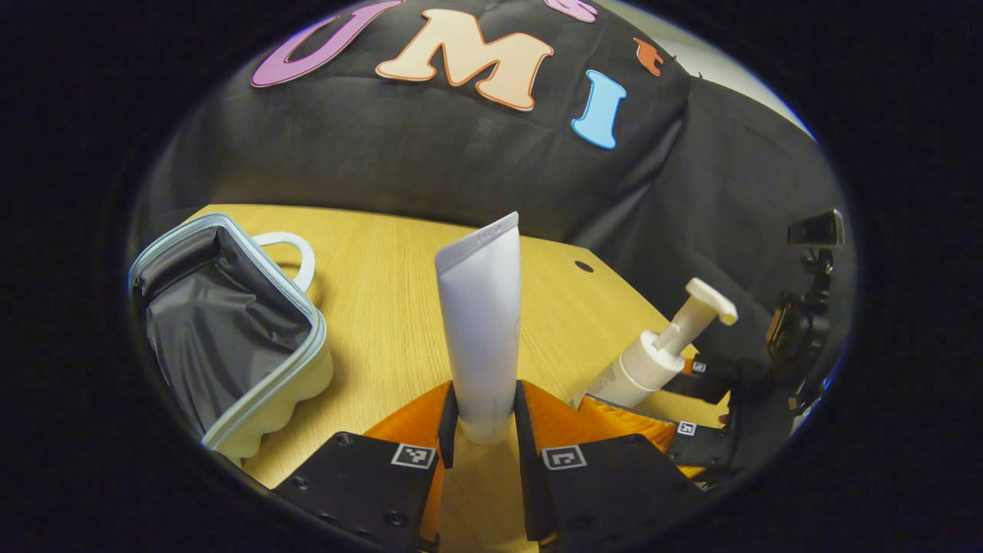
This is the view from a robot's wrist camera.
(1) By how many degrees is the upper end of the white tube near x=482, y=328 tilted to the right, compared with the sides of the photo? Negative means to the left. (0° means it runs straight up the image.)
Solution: -2
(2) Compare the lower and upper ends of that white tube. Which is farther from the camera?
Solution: Lower
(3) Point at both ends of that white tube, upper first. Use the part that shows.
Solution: x=479, y=212 and x=487, y=444
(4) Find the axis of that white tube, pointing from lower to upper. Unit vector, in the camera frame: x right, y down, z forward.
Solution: (-0.01, -0.94, -0.34)
